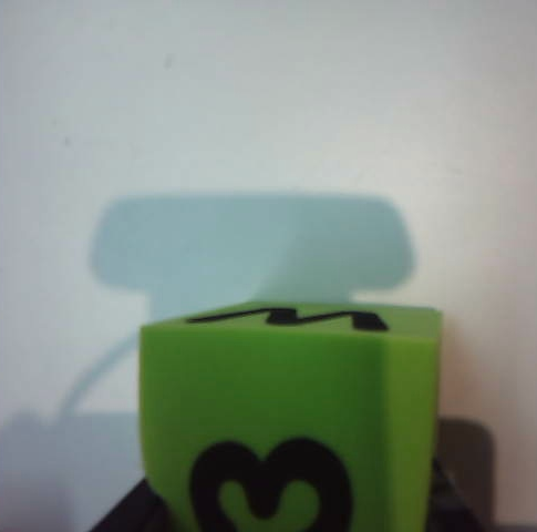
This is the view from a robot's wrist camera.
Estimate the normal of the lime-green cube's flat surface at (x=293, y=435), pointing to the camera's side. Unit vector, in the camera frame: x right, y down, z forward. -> x=-0.24, y=0.04, z=-0.97
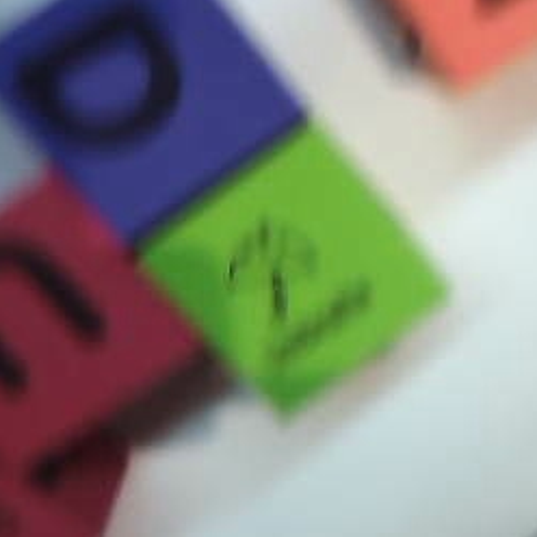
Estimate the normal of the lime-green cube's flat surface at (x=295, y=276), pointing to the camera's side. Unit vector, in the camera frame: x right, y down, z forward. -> x=0.02, y=0.23, z=-0.97
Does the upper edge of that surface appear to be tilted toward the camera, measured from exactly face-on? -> Yep
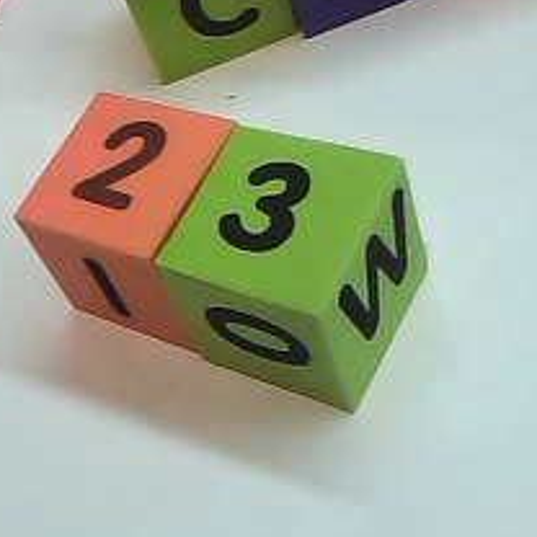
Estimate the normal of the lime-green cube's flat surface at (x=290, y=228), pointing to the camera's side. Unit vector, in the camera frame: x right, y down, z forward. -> x=-0.21, y=-0.55, z=-0.80
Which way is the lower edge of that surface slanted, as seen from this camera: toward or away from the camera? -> Toward
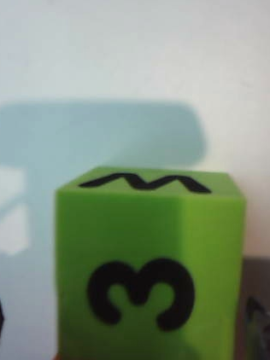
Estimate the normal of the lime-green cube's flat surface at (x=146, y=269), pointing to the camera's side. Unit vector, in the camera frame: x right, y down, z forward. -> x=-0.09, y=0.19, z=-0.98
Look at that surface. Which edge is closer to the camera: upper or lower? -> Upper
